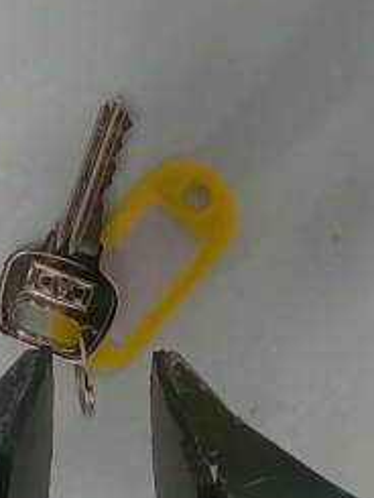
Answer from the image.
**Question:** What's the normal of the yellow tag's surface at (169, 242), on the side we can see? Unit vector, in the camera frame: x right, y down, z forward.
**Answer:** (0.06, 0.19, -0.98)

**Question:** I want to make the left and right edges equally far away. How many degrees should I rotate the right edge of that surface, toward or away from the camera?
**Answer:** Turn it toward the camera by 3 degrees

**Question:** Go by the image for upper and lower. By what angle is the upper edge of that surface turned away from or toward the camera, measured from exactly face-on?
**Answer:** Toward by 10 degrees

